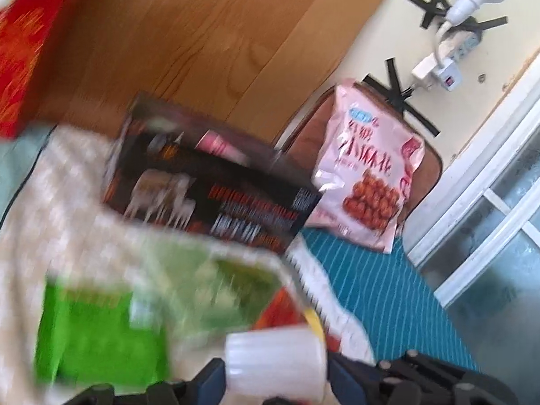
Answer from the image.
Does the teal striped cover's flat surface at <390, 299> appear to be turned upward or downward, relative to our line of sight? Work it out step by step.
Normal (right, down, forward): [0.51, -0.77, -0.38]
Result: upward
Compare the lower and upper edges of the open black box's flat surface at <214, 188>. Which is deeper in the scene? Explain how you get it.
Normal (right, down, forward): [0.37, 0.50, -0.78]
Result: the lower edge
